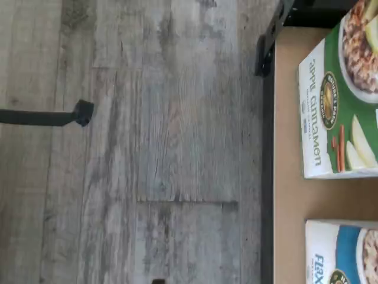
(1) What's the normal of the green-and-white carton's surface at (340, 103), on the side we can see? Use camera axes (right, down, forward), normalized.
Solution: (-1.00, 0.01, -0.03)
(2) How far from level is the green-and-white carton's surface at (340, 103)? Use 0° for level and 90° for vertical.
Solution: 87°
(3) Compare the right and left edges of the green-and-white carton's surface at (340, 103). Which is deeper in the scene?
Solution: left
